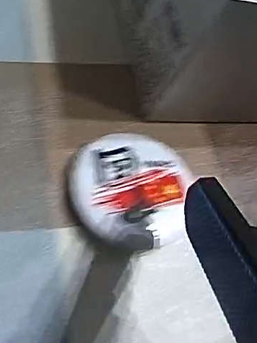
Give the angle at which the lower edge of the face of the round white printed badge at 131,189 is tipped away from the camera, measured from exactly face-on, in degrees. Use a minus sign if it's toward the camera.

-24

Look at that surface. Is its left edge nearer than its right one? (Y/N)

Y

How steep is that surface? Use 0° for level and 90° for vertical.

5 degrees

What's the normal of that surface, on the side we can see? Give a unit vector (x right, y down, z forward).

x=0.27, y=-0.43, z=-0.86

